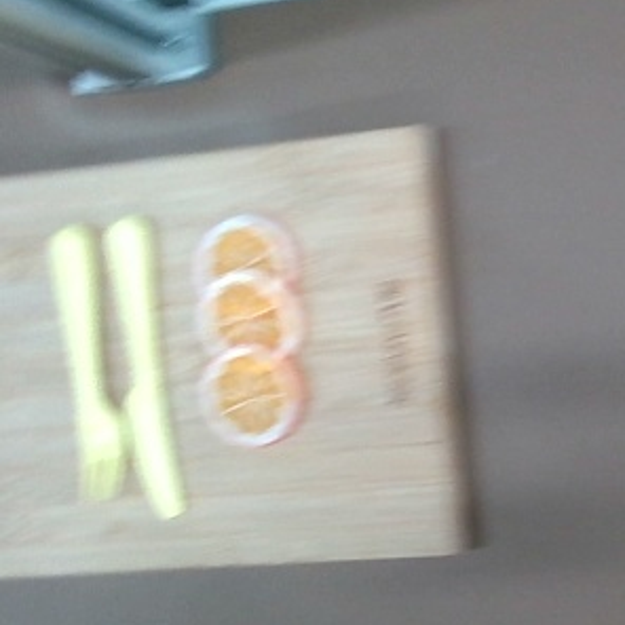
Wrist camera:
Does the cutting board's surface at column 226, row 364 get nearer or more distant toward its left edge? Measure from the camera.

More distant

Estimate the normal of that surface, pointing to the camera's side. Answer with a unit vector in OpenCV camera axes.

[-0.48, -0.02, -0.88]

